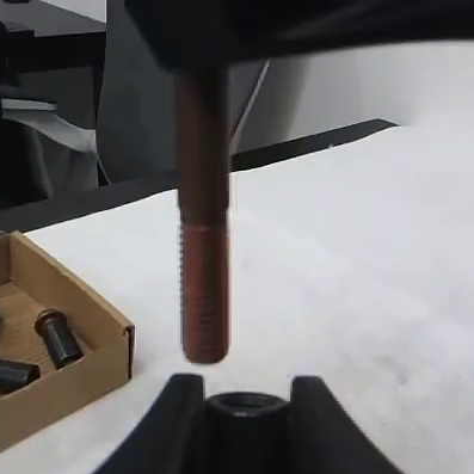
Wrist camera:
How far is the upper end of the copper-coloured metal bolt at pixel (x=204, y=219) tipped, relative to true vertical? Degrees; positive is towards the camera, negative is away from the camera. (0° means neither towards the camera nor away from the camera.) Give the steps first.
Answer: Ends: upper (x=201, y=68); lower (x=207, y=363)
Axis, lower to upper (right, down, forward): (0.00, -0.96, -0.28)
Up: (0.05, -0.88, -0.48)
Result: -13
